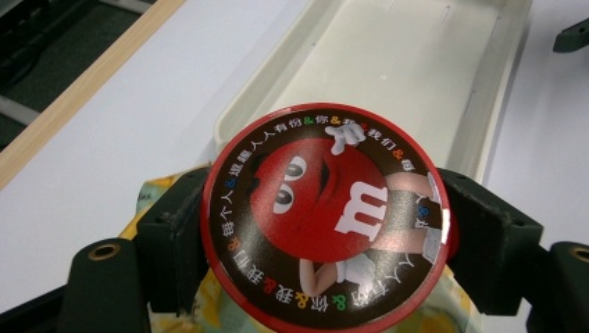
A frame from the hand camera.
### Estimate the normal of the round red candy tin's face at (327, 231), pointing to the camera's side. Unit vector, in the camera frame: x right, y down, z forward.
x=-0.03, y=-0.38, z=-0.92

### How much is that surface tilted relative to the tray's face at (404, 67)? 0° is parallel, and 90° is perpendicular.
6°

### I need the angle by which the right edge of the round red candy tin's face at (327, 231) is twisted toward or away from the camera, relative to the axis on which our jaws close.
2° toward

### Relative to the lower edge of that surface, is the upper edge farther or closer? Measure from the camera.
farther

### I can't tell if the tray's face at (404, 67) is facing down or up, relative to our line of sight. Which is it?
up

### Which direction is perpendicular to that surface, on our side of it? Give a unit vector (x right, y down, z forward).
x=-0.10, y=-0.46, z=-0.88

